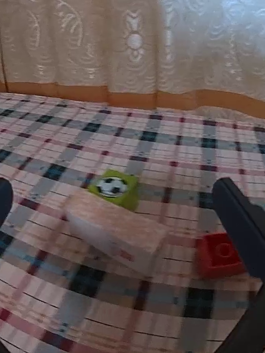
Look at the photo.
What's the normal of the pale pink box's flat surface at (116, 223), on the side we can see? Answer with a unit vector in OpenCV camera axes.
[0.03, -0.73, -0.68]
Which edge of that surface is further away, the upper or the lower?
Upper
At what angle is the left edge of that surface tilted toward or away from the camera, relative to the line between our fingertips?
2 deg away
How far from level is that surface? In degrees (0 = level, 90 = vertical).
2 deg
